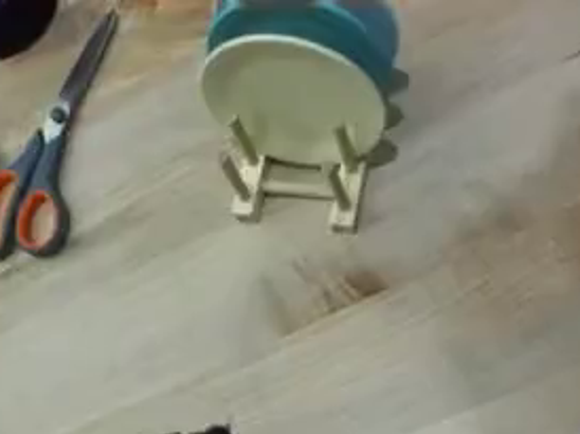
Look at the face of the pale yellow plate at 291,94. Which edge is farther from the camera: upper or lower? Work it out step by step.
Normal (right, down, forward): [-0.23, 0.85, -0.48]
Result: lower
